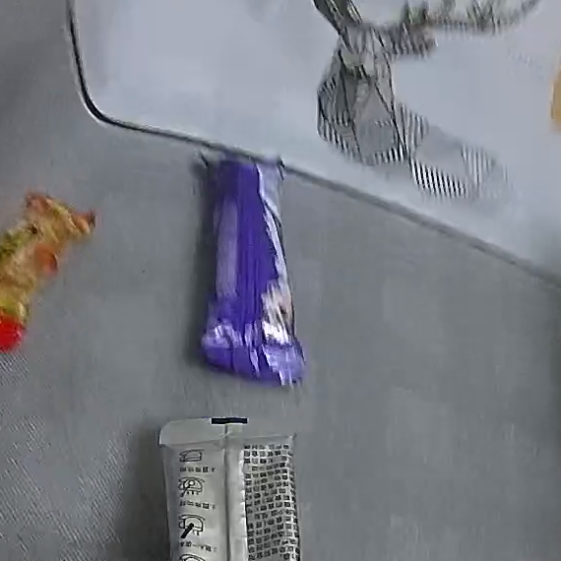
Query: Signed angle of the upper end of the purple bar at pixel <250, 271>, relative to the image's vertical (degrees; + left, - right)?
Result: 1
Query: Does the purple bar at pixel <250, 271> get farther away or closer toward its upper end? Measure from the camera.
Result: farther away
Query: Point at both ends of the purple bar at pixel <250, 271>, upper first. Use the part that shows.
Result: <248, 155> and <252, 387>
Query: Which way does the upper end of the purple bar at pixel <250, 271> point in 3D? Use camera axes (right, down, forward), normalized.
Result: (-0.03, -0.81, 0.59)
